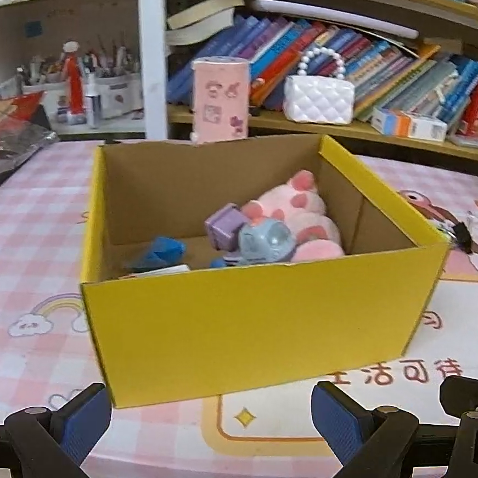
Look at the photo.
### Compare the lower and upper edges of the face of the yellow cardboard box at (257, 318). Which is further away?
lower

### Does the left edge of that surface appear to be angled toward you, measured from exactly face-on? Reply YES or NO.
YES

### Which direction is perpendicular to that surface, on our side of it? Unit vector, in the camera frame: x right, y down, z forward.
x=0.25, y=0.55, z=-0.80

